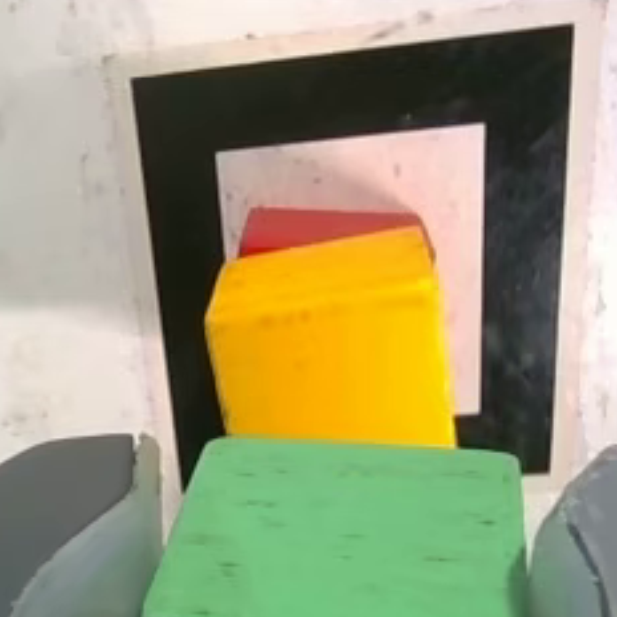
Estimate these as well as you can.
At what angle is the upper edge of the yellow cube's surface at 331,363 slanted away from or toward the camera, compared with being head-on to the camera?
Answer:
Toward the camera by 21°.
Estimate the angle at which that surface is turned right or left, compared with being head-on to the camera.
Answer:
Left by 1°.
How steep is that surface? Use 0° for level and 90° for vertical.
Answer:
3°.
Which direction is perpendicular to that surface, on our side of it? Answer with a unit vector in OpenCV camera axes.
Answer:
x=-0.03, y=0.31, z=-0.95
